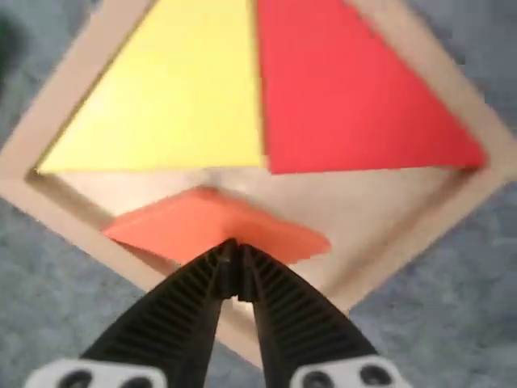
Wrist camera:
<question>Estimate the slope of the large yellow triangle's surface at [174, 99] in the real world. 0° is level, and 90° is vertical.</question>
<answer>2 degrees</answer>
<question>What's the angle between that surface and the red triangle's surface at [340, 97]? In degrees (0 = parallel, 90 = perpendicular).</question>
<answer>3 degrees</answer>
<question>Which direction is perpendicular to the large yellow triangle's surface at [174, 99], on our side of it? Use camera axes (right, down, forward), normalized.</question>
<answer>[-0.03, 0.37, -0.93]</answer>
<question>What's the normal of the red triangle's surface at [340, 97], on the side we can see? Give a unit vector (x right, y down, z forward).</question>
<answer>[0.02, 0.37, -0.93]</answer>
